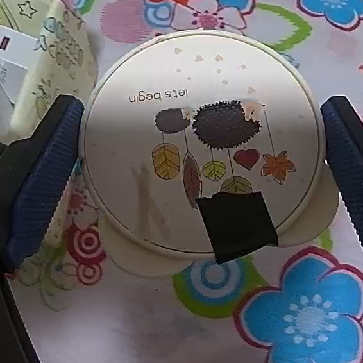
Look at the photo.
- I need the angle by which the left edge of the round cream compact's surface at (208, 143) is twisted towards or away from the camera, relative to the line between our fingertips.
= away from the camera by 1 degree
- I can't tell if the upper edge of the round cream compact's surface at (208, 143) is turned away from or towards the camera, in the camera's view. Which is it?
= away from the camera
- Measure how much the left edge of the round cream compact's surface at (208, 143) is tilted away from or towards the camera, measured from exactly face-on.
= 0 degrees
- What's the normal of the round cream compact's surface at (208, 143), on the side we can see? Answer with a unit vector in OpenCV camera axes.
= [-0.07, -0.19, -0.98]
